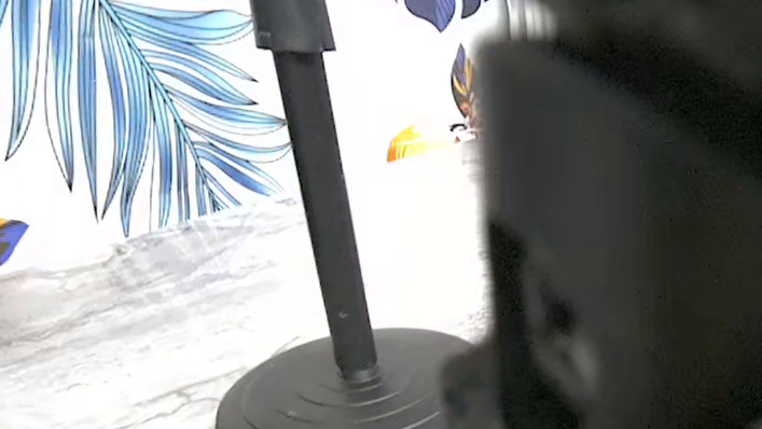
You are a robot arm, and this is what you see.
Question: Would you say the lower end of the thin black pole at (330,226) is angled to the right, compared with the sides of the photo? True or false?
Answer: True.

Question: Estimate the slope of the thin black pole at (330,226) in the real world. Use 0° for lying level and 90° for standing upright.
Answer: 84 degrees.

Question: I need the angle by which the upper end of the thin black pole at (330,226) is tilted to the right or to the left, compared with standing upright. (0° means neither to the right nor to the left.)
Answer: 3 degrees to the right.

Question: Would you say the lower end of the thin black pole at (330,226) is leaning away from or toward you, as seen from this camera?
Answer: Away from me.

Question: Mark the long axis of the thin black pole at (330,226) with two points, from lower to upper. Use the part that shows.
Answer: (359,379) and (298,51)

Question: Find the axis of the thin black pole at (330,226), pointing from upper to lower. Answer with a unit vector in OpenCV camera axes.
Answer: x=0.10, y=0.98, z=0.20

